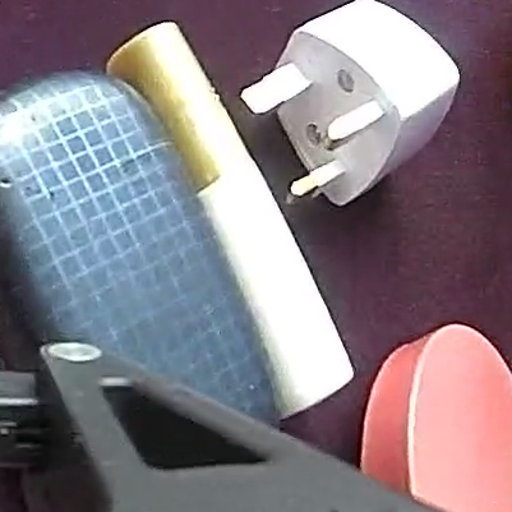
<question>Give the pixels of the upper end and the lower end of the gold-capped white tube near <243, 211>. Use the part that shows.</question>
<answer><144, 30> and <327, 398></answer>
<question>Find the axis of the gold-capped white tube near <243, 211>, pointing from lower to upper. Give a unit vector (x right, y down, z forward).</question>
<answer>x=-0.47, y=-0.88, z=0.04</answer>
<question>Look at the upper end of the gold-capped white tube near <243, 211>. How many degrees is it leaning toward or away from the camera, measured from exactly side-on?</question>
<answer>5° away from the camera</answer>
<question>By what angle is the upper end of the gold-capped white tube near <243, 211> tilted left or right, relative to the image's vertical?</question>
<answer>26° left</answer>
